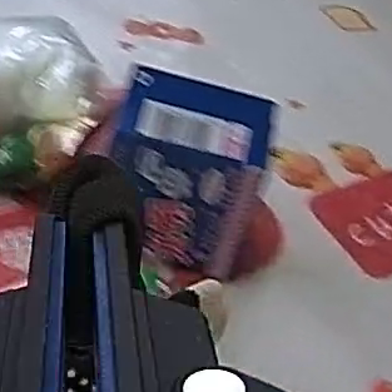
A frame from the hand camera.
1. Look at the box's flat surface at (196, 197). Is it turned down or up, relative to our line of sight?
Down
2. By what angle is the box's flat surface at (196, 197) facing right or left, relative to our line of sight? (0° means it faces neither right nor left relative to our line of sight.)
6 deg left
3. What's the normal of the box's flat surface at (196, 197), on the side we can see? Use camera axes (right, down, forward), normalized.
x=-0.08, y=0.65, z=-0.76
